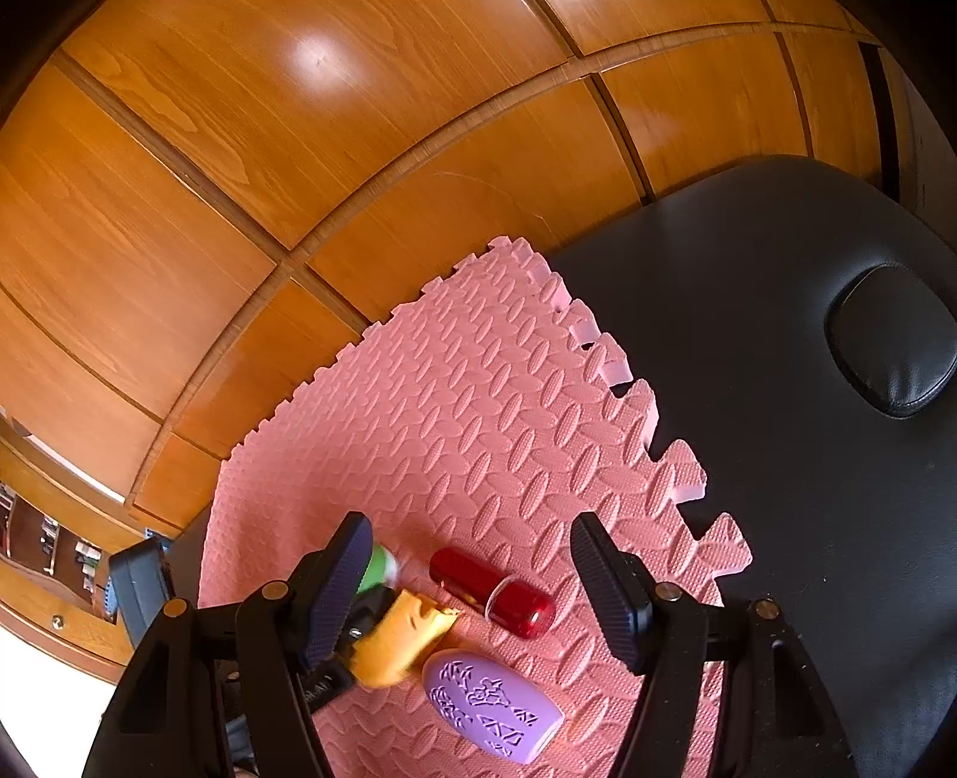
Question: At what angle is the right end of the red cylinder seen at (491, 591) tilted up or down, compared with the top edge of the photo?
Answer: 34° down

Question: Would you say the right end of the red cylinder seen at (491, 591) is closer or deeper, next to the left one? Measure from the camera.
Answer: Closer

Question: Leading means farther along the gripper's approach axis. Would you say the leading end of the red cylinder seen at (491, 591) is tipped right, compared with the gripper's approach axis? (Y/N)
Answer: N

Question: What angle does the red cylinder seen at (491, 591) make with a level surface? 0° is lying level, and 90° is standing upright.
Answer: 4°

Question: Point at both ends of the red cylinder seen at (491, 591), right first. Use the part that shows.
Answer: (549, 628) and (435, 551)

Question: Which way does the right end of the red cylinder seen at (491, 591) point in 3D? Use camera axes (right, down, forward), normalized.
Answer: [0.67, 0.13, -0.73]

